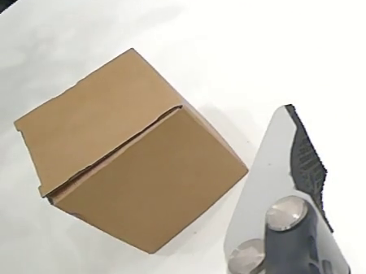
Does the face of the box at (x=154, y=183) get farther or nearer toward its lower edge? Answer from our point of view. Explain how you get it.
Normal (right, down, forward): x=0.35, y=0.54, z=-0.77
Result: farther
